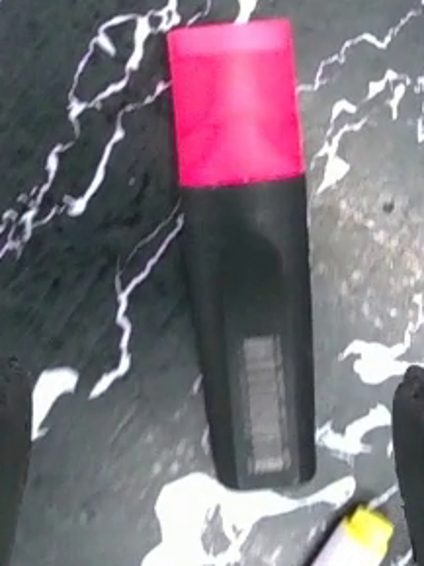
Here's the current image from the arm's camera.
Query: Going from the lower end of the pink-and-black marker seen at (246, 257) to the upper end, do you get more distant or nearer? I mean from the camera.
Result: nearer
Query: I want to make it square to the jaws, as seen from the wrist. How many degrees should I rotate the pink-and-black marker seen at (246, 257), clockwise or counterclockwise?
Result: turn it 5 degrees CW
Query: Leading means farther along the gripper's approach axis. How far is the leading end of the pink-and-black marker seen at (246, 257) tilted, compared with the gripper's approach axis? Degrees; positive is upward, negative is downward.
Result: 55
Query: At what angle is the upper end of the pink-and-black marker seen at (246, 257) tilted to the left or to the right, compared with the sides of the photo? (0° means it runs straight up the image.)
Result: 4 degrees left
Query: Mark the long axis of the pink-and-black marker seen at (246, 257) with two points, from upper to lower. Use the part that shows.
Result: (231, 23) and (262, 487)
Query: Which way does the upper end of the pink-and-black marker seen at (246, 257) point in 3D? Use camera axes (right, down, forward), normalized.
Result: x=-0.08, y=-0.96, z=-0.26
